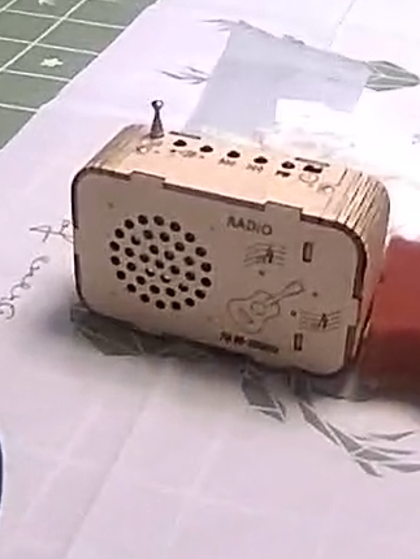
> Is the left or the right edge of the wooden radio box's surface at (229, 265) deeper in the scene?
left
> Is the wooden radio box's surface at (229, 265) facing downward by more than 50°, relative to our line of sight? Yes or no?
no
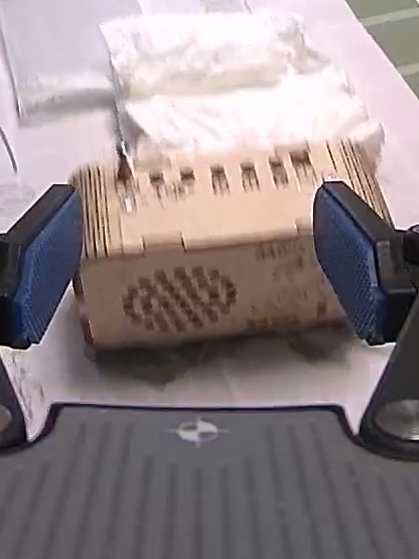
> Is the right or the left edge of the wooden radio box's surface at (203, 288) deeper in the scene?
right
